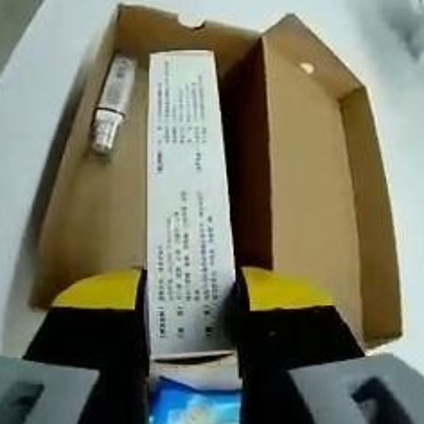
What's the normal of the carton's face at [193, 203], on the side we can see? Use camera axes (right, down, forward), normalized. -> x=0.10, y=-0.33, z=-0.94
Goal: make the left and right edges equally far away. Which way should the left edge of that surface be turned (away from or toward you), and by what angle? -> turn it 3 degrees away from me
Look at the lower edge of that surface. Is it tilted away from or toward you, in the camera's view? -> toward
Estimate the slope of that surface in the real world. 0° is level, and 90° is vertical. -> 10 degrees
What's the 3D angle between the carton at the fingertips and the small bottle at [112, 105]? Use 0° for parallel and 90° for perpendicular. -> 10 degrees
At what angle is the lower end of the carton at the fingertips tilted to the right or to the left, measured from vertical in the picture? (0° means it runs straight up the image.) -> 1 degree right
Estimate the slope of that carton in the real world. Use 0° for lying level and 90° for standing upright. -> 2 degrees
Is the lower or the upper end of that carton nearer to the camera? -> lower
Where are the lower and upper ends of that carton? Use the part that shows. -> [192, 361] and [185, 50]
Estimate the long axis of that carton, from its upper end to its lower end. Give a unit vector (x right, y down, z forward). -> x=0.05, y=0.94, z=-0.33
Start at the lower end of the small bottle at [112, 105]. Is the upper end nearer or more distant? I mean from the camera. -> more distant
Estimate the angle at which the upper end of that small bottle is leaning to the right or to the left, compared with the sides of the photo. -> 17 degrees right
